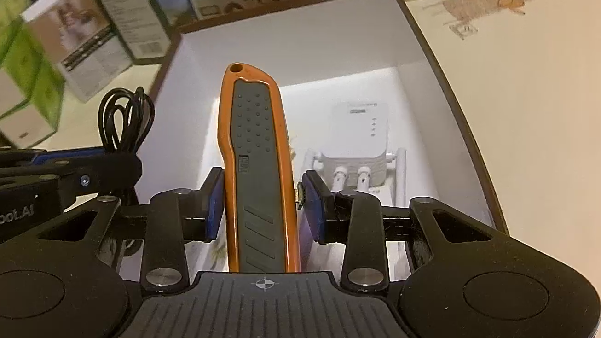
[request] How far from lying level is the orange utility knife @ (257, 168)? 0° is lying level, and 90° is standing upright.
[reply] 8°
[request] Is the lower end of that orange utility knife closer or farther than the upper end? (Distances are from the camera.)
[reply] Closer
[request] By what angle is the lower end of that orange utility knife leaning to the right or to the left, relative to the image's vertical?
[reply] 5° to the right
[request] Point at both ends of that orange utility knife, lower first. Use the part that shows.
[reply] (266, 274) and (249, 62)
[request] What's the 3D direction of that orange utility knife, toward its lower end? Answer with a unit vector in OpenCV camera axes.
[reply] (0.14, 0.89, -0.44)
